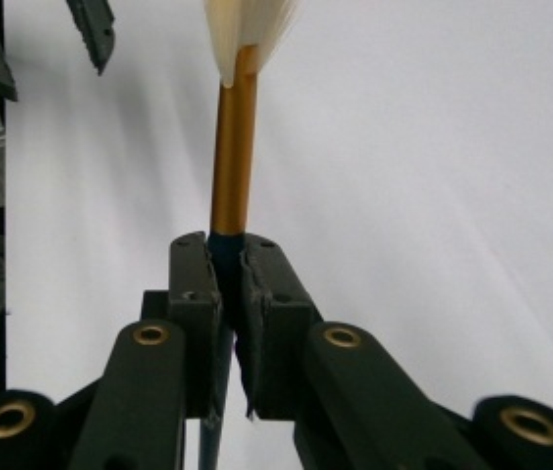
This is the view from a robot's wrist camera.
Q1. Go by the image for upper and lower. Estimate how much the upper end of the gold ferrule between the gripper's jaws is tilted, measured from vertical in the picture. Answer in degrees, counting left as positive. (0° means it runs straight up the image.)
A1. -5

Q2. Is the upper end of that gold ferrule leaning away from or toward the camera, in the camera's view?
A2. toward

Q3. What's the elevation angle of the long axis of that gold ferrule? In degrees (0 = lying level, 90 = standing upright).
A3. 53°

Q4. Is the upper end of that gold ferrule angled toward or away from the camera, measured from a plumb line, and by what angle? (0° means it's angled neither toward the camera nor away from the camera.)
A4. away by 37°

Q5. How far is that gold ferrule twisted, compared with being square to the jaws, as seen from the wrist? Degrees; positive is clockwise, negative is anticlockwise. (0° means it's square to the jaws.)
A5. 2

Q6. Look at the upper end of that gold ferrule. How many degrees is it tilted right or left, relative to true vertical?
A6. right by 9°

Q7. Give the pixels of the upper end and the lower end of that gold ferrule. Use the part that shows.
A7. 245,45 and 227,234

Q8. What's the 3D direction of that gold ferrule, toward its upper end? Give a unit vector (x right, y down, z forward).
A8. x=0.13, y=-0.92, z=-0.36

